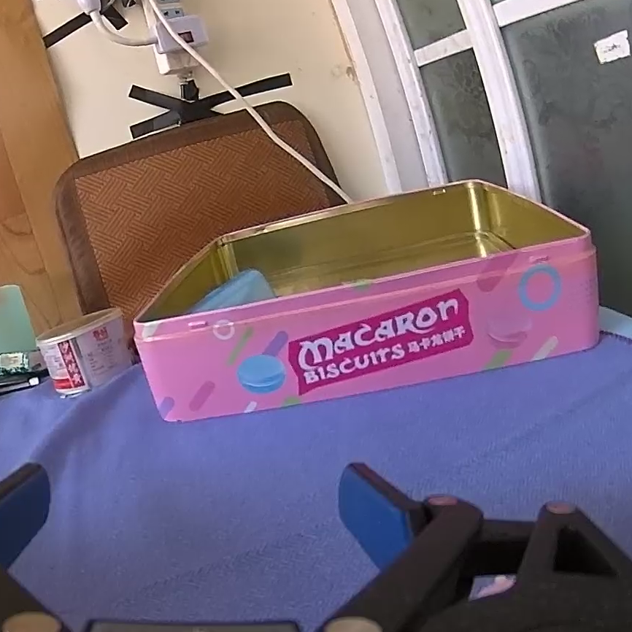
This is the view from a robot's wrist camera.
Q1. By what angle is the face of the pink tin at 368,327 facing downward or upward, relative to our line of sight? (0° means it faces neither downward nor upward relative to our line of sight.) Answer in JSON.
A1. {"direction": "down", "degrees": 21}

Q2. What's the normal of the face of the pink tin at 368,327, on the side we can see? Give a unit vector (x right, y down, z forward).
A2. (-0.04, 0.34, -0.94)

